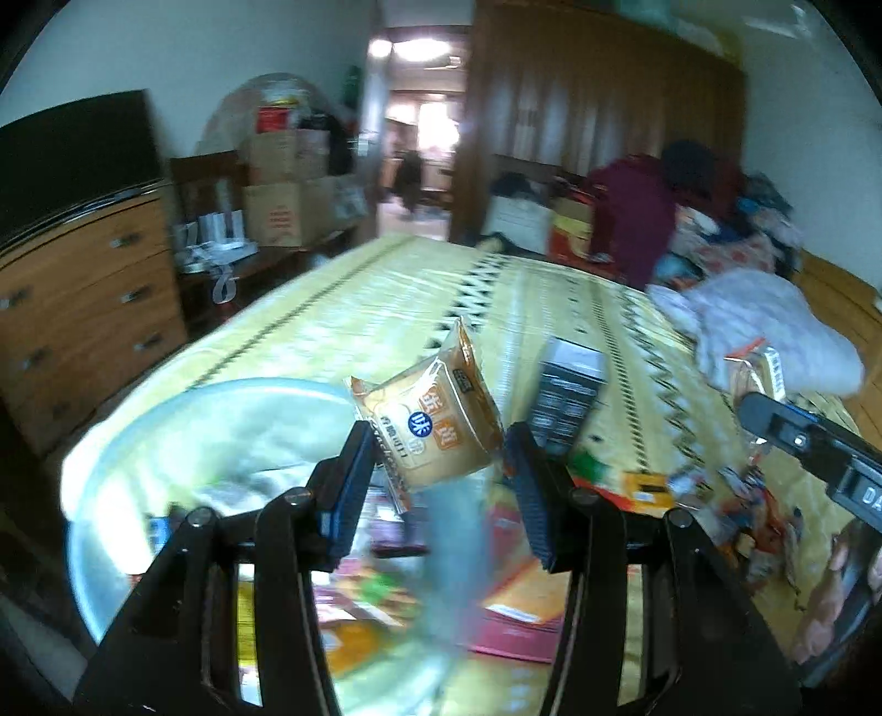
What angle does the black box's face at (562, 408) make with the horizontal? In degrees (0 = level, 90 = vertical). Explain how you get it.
Normal (right, down, forward): x=-0.34, y=0.36, z=-0.87
Up: x=0.15, y=-0.82, z=-0.55
Result: 82°
